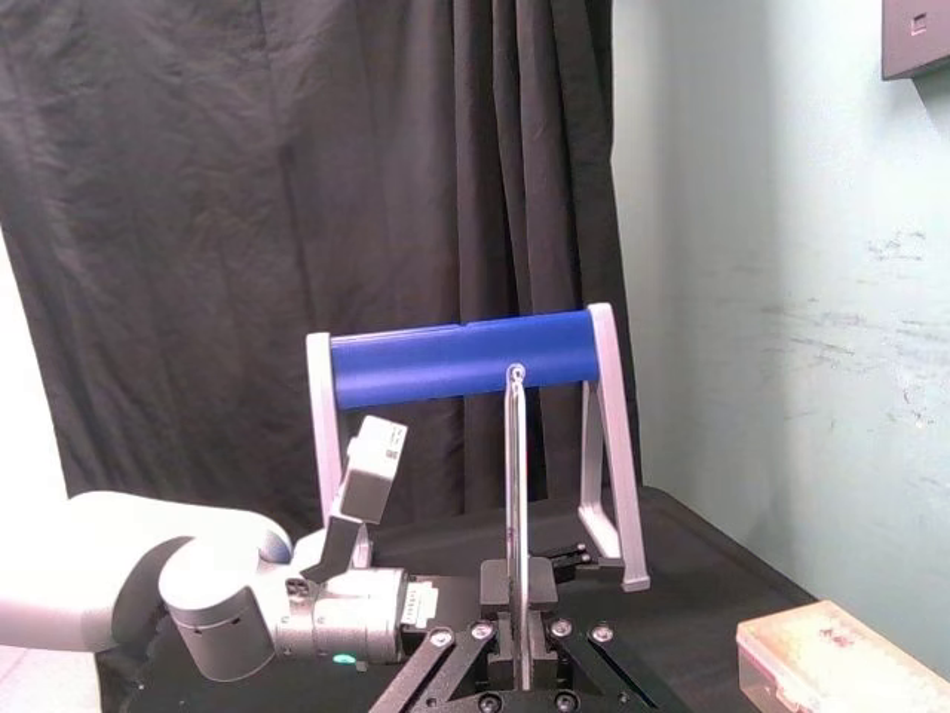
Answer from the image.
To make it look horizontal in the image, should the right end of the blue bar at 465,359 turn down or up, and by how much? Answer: Turn it 7° down.
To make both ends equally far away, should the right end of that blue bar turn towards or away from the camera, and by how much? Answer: Turn it 5° towards the camera.
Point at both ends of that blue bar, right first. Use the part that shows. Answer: 594,342 and 334,376
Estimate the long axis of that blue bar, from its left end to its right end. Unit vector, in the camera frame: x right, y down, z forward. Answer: [0.99, -0.13, 0.10]
